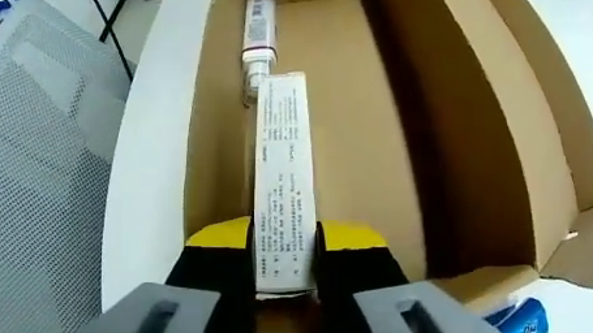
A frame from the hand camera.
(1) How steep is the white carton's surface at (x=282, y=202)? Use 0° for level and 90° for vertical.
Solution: 7 deg
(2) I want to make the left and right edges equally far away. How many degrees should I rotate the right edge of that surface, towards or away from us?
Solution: turn it away from us by 5 deg
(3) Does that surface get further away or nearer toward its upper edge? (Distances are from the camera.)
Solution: further away
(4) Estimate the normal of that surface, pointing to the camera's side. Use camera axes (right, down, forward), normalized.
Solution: [-0.03, -0.38, -0.93]
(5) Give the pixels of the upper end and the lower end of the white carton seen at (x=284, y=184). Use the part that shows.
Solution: (x=283, y=73) and (x=285, y=293)
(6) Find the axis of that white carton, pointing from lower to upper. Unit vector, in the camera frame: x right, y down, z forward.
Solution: [-0.03, -0.93, 0.36]
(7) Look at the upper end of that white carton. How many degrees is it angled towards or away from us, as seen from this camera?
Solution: away from us by 21 deg
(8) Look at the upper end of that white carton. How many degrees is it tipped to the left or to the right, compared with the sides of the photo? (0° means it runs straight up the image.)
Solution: to the left by 1 deg
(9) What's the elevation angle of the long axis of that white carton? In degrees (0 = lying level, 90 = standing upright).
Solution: 4 deg
